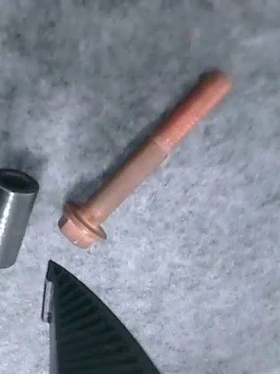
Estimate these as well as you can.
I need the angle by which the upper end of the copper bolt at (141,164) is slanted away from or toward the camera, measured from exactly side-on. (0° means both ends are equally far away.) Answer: 1° toward
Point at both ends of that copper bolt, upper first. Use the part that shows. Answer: (225,75) and (69,240)
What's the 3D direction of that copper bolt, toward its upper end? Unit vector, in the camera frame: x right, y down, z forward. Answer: x=0.67, y=-0.74, z=-0.05
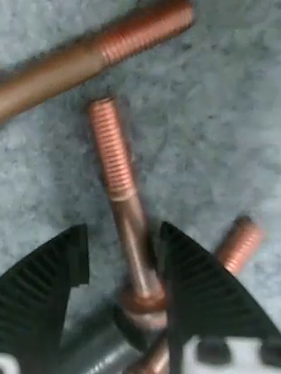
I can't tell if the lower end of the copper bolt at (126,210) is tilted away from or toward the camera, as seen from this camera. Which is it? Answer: away
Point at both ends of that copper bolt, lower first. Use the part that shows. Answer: (152,329) and (102,99)
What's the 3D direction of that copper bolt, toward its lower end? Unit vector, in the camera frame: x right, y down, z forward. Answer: x=0.19, y=0.93, z=0.31
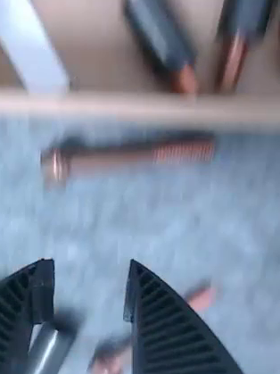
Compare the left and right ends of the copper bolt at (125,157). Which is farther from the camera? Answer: right
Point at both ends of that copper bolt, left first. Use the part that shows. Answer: (41,167) and (213,147)
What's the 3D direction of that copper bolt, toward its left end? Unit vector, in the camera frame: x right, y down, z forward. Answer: x=-0.97, y=0.12, z=-0.19
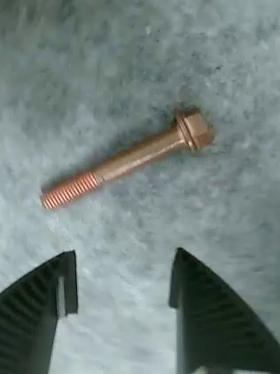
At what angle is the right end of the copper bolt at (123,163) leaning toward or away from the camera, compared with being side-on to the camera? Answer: 17° toward
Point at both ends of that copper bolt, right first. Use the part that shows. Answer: (208,121) and (42,204)
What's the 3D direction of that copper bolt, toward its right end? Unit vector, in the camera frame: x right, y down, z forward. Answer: x=0.87, y=-0.41, z=-0.27
